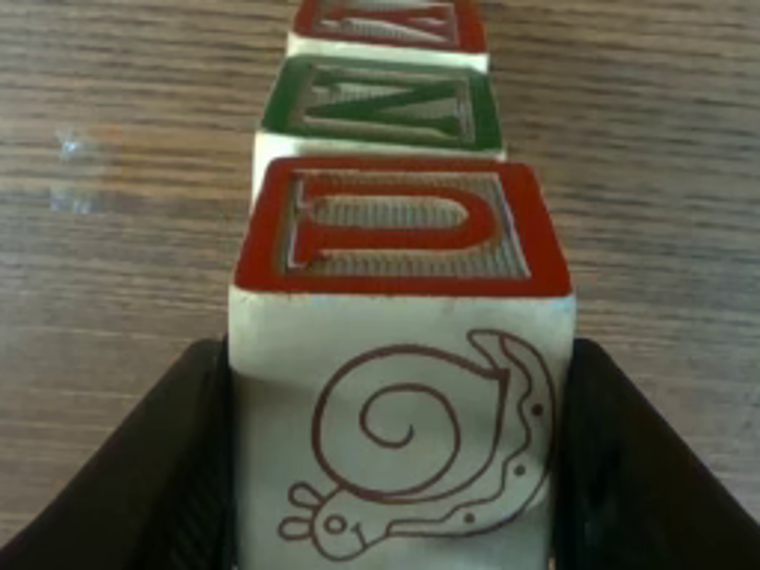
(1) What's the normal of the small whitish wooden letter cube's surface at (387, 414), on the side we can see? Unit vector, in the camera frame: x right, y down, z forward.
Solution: x=0.01, y=0.49, z=-0.87
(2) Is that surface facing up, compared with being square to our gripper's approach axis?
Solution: yes
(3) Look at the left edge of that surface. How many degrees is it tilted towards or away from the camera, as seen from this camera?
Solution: 1° towards the camera
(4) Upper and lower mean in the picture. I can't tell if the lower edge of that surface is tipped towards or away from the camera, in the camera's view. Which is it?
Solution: away from the camera
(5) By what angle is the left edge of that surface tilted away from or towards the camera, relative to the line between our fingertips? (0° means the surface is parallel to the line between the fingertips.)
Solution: 2° towards the camera
